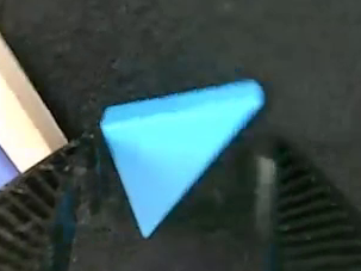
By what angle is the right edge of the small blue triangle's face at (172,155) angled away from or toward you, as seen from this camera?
2 degrees toward me

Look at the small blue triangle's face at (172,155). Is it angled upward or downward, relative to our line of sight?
Downward

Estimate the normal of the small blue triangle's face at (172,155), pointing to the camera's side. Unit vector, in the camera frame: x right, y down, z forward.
(-0.01, 0.58, -0.82)

